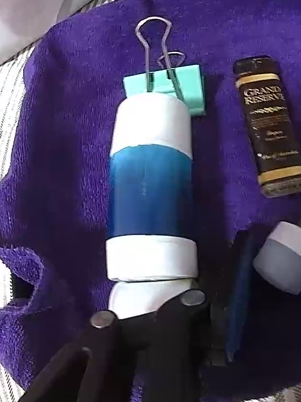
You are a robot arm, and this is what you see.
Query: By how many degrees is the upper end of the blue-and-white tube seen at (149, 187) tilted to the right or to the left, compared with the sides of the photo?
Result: 2 deg right
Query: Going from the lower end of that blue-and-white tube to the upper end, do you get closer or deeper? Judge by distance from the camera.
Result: deeper
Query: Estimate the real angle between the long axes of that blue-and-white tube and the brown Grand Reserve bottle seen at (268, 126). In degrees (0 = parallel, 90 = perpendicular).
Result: 7 deg
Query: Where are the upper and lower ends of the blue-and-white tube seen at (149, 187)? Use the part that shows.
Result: (157, 93) and (149, 282)
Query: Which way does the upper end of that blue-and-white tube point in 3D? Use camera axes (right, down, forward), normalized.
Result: x=0.04, y=-0.95, z=0.31
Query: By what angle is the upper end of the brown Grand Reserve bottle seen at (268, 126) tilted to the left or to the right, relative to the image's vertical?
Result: 15 deg left
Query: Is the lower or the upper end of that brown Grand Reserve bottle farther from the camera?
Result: upper
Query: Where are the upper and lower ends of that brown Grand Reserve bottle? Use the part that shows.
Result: (250, 56) and (286, 195)
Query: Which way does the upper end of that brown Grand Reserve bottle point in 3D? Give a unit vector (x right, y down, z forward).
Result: x=-0.07, y=-0.93, z=0.35
